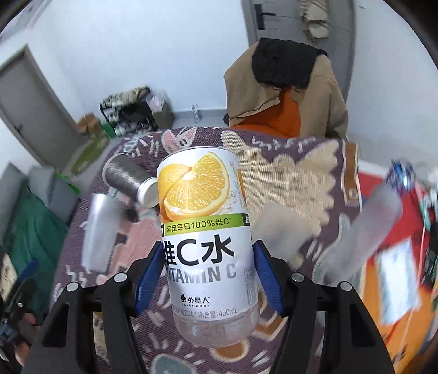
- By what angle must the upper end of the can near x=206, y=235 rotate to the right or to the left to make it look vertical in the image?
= turn it to the right by 7°
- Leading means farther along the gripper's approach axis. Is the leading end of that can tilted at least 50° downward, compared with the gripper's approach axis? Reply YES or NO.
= NO
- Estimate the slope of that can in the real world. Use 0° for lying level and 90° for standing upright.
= 20°
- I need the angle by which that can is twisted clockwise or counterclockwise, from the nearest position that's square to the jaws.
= counterclockwise by 8°
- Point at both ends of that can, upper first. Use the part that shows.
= x=196, y=147 and x=216, y=321
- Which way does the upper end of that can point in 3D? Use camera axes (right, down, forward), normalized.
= (-0.13, -0.96, 0.25)
